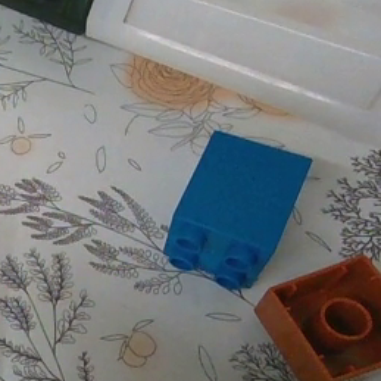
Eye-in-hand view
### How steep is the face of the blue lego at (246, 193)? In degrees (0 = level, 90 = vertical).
0°

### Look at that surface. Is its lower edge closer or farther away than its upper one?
closer

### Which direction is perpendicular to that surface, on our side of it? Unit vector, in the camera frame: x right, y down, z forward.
[0.13, -0.51, -0.85]

